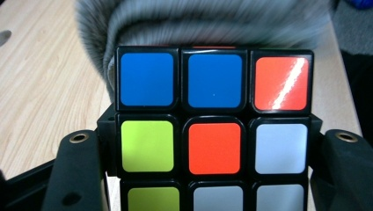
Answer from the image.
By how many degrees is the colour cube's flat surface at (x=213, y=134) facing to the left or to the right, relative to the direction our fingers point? 2° left
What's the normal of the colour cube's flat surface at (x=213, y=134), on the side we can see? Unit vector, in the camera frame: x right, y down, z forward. (-0.03, 0.04, -1.00)
